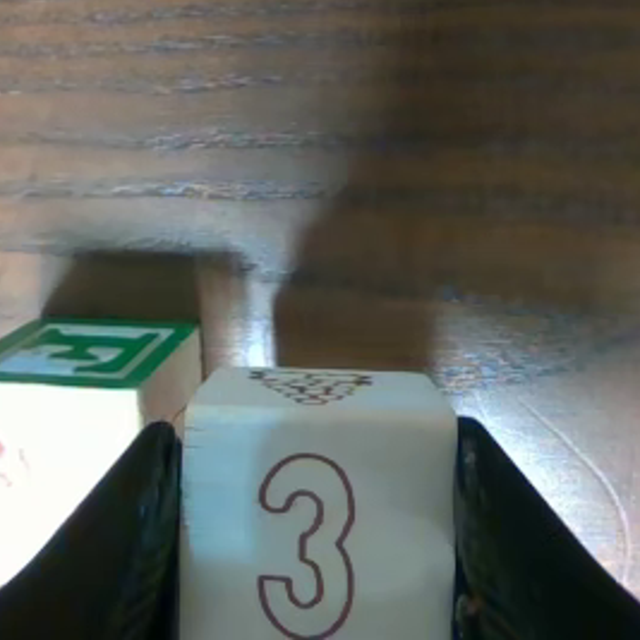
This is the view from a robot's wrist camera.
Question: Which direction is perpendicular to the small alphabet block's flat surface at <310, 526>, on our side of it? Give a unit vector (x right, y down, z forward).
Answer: (0.04, 0.04, -1.00)

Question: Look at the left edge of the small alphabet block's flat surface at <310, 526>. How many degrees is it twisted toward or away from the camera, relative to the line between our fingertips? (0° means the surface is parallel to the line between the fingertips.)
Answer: Toward by 1°

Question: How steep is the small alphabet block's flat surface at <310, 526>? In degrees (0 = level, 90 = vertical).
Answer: 18°

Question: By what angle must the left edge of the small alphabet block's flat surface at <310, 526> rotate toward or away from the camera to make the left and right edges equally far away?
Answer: Turn it away from the camera by 2°

